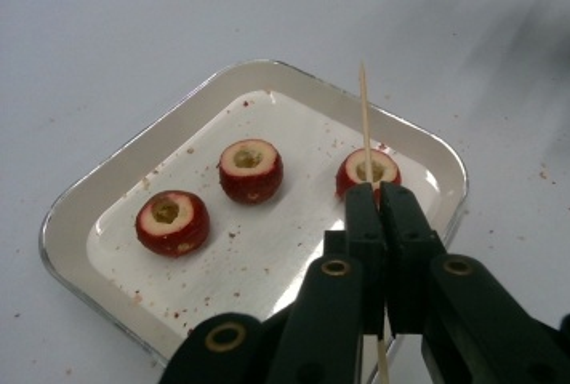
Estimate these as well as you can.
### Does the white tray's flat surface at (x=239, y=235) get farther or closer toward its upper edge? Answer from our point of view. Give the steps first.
Normal (right, down, forward): x=-0.07, y=-0.53, z=-0.84
Result: farther

